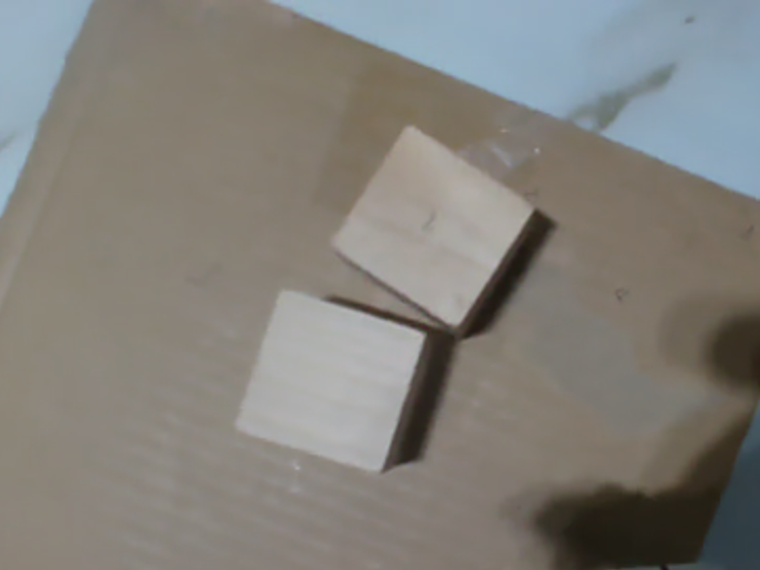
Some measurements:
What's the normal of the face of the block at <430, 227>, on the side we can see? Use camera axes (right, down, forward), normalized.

x=-0.11, y=-0.13, z=-0.99

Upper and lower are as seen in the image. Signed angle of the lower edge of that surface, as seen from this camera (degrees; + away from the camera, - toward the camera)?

-11

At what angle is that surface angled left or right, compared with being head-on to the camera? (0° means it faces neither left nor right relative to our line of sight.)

left by 3 deg

